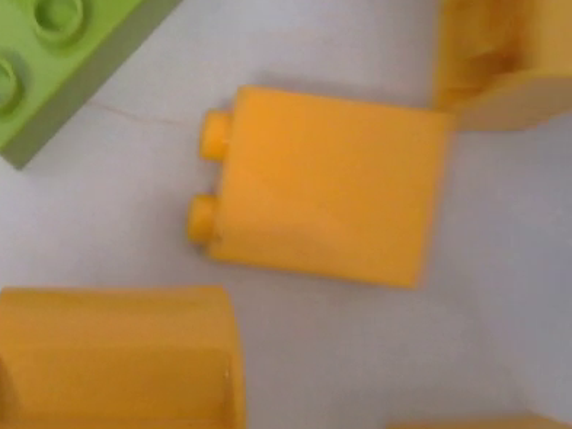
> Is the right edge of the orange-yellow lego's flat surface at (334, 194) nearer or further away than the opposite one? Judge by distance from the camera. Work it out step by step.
Normal (right, down, forward): [0.23, -0.08, -0.97]
Result: further away
